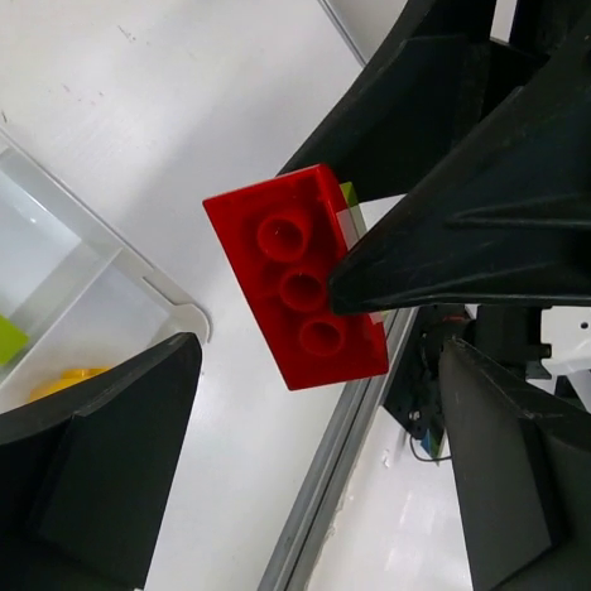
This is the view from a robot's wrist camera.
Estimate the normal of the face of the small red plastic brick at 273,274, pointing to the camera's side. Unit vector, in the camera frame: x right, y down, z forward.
[-0.04, 0.39, -0.92]
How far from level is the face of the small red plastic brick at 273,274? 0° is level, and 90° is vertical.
53 deg.
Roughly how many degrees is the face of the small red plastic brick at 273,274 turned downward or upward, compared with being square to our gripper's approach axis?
Up by 28 deg.
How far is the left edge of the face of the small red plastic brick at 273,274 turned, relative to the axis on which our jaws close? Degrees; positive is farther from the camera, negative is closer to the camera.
-2
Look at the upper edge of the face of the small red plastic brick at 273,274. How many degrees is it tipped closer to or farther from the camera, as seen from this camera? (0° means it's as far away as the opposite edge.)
Closer by 21 deg.
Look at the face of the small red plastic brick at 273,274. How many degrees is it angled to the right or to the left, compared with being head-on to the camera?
Left by 5 deg.
